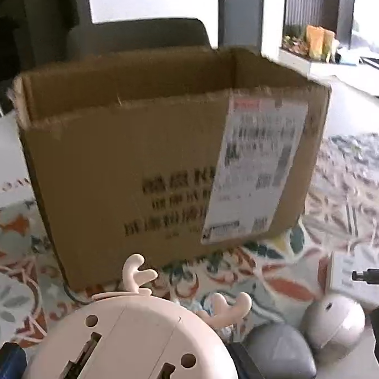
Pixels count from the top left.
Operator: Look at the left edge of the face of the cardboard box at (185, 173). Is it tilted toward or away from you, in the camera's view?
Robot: toward
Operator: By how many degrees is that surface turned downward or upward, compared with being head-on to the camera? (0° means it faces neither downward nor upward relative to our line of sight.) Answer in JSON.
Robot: {"direction": "down", "degrees": 35}
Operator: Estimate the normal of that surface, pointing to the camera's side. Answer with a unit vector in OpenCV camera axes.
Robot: x=0.42, y=0.56, z=-0.71
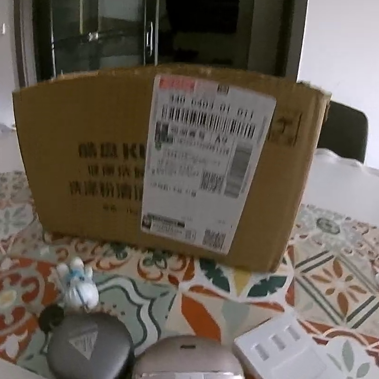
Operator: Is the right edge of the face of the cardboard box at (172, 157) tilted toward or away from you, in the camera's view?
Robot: toward
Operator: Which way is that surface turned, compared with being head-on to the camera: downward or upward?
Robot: down
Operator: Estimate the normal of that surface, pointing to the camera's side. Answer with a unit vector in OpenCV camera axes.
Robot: x=-0.26, y=0.43, z=-0.87
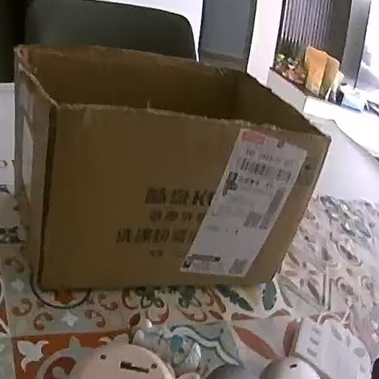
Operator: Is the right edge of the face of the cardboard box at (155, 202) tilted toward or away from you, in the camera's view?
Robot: away
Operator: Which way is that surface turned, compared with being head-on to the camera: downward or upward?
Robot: down
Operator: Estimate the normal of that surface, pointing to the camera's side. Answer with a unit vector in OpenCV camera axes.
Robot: x=0.41, y=0.57, z=-0.71
